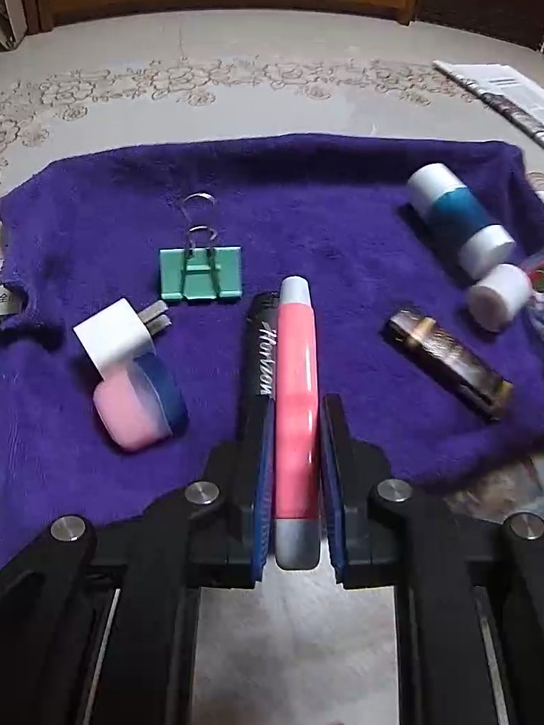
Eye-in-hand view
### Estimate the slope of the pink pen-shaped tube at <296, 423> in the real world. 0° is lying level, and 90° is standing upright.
6°

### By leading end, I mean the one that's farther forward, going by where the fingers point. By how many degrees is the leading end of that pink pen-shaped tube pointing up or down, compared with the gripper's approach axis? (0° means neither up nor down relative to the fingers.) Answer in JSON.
{"direction": "up", "degrees": 45}

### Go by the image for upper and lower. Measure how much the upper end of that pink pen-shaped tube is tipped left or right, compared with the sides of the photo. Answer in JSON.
{"direction": "none", "degrees": 0}

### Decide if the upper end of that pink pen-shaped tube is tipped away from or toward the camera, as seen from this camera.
away

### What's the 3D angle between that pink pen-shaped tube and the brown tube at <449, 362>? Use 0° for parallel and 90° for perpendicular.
46°

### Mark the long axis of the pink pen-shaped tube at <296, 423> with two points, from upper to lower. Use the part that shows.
<295, 276> and <296, 569>

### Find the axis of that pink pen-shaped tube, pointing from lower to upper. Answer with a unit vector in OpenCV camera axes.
[0.02, -0.93, 0.36]

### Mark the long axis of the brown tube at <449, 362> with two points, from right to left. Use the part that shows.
<505, 410> and <392, 314>

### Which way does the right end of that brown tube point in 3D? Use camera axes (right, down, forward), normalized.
[0.71, 0.66, -0.25]

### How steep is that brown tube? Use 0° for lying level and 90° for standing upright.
1°

